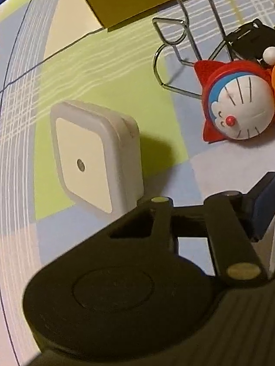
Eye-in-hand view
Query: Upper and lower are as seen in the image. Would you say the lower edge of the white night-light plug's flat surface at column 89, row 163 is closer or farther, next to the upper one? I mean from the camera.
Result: Farther
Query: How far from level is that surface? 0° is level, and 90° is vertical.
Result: 43 degrees
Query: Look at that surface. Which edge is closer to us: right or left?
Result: Right
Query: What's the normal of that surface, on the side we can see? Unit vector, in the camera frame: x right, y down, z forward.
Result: x=-0.65, y=0.39, z=-0.65
